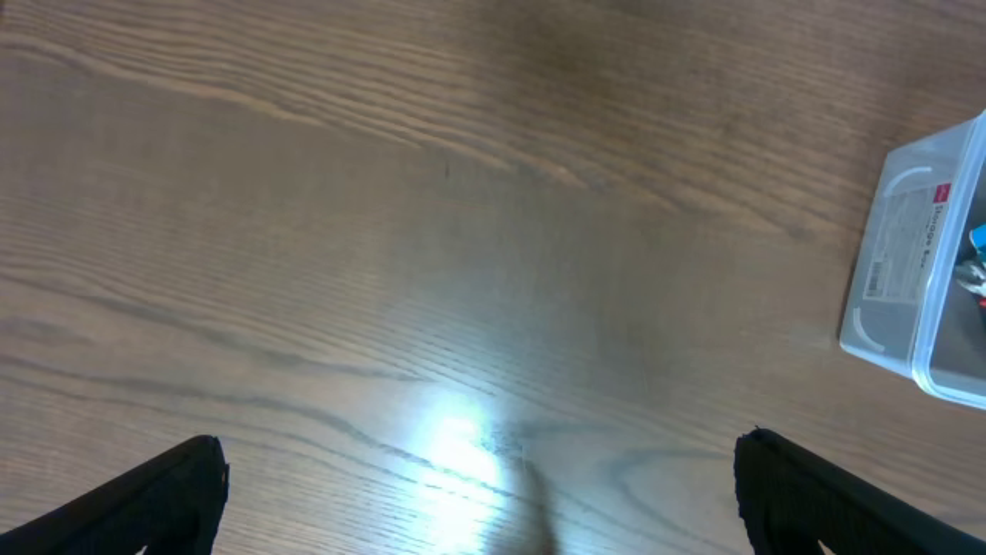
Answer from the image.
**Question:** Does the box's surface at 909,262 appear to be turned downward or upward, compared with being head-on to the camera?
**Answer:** Upward.

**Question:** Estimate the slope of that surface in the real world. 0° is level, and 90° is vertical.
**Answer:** 81°.

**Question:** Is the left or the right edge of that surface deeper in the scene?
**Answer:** The left edge.

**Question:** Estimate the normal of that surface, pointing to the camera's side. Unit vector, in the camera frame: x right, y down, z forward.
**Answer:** x=-0.95, y=-0.23, z=0.19

